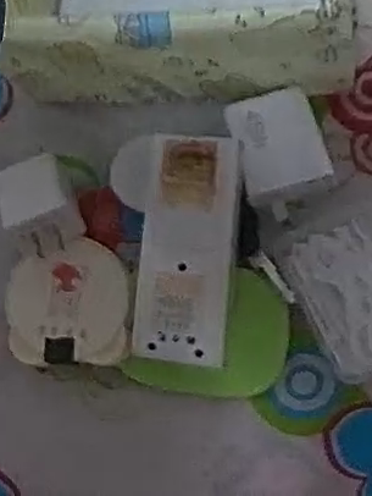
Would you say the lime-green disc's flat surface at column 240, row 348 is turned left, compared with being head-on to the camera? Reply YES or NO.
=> YES
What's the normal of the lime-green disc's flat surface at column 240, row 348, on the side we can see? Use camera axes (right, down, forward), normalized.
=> [-0.24, -0.24, -0.94]
